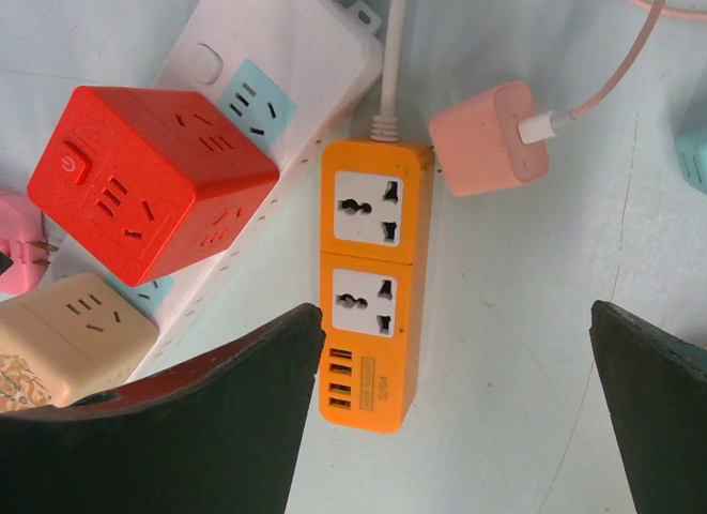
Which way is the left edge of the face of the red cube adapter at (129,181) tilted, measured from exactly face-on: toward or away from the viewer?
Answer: Away.
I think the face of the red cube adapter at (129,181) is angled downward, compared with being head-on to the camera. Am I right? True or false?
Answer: True.
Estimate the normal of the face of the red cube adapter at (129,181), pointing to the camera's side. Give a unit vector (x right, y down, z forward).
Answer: [-0.38, 0.29, -0.88]
